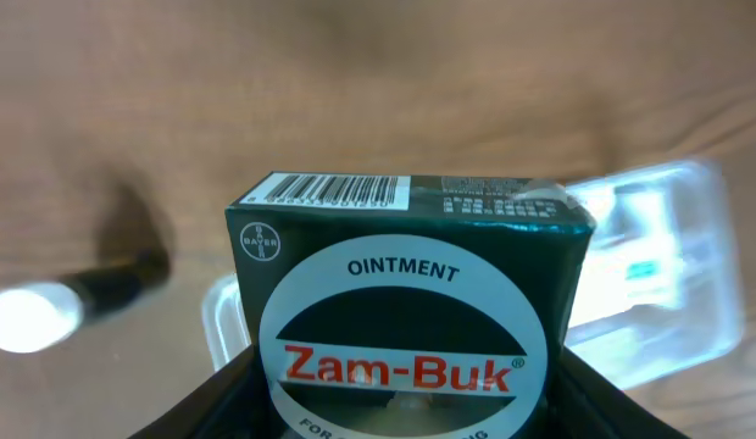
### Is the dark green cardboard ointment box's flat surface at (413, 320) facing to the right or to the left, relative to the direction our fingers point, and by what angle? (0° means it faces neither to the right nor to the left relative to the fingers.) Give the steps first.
Normal (right, down, forward): (-0.12, 0.32, -0.94)
Fingers: (0.04, -0.44, 0.90)
Result: 4 deg left.

